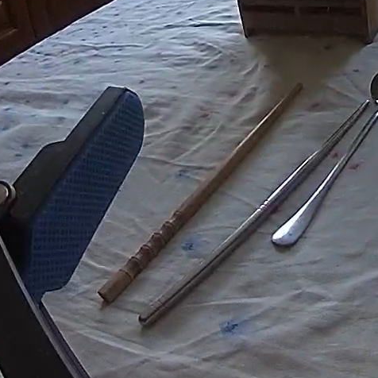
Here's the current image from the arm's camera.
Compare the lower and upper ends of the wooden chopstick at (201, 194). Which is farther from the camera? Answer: Upper.
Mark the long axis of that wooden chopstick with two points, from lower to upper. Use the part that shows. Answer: (101, 299) and (301, 83)
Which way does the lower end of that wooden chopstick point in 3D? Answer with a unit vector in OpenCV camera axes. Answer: [-0.57, 0.60, -0.56]
